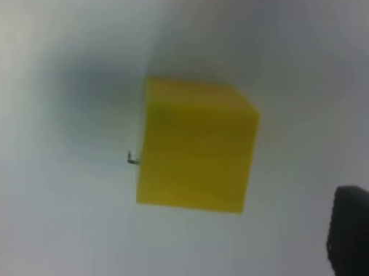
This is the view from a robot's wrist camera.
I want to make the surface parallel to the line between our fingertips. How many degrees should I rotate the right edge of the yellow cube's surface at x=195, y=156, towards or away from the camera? turn it 1 degree away from the camera
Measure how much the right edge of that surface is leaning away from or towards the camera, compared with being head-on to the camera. 7 degrees away from the camera
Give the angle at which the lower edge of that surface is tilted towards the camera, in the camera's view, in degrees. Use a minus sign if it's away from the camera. -22
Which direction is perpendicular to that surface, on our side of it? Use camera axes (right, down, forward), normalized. [0.09, 0.34, -0.94]
